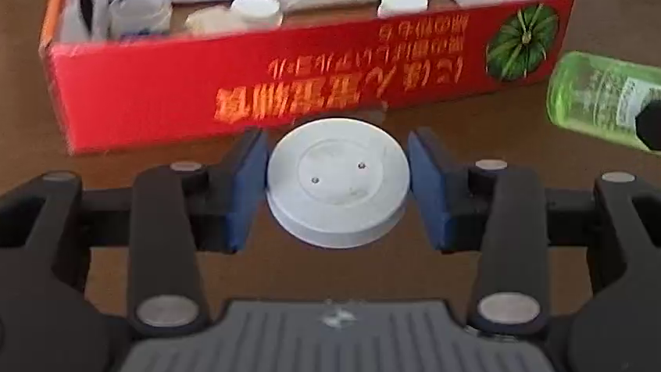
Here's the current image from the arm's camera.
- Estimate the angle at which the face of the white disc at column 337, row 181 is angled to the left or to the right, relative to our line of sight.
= To the left by 1 degree
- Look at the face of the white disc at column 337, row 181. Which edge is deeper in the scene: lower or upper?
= The upper edge
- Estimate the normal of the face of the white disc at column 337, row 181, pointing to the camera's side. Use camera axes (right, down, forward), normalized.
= [-0.02, -0.54, -0.84]
